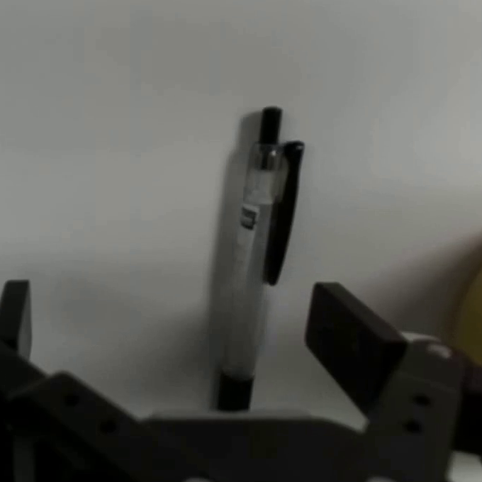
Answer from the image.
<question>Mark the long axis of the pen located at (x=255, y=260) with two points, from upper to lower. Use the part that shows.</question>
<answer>(x=288, y=108) and (x=223, y=410)</answer>
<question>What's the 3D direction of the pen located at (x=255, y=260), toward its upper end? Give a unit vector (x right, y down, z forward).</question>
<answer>[0.18, -0.93, -0.32]</answer>
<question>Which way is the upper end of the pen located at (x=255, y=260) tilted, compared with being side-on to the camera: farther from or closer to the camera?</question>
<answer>Closer to the camera</answer>
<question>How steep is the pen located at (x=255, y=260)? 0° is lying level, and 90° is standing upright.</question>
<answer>1°</answer>
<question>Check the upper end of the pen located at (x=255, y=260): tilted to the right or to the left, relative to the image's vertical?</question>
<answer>To the right</answer>
